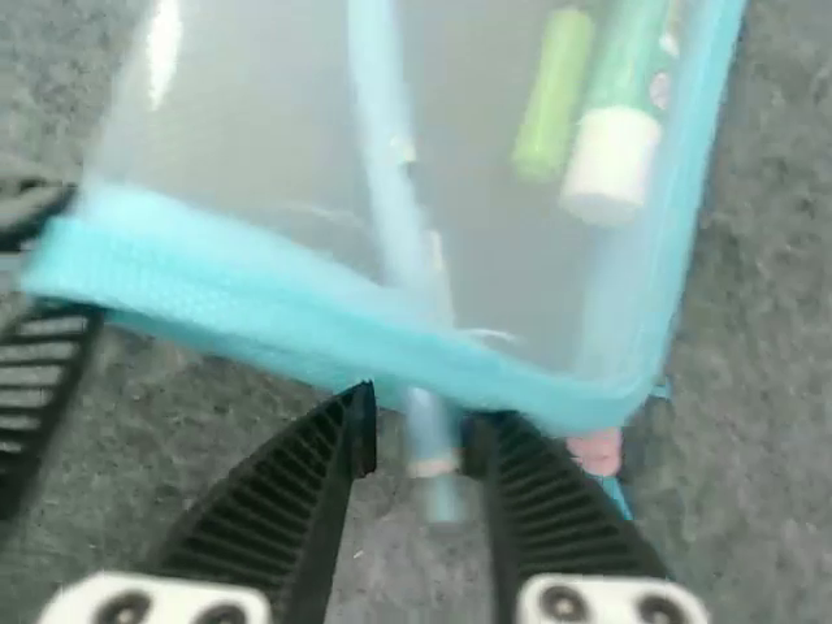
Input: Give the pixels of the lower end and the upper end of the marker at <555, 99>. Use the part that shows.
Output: <535, 181> and <576, 9>
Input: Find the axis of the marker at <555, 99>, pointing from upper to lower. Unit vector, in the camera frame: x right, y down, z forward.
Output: x=-0.22, y=0.97, z=0.06
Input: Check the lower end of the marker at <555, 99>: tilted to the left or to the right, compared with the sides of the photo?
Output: Left
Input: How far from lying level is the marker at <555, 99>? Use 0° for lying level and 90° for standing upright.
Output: 0 deg
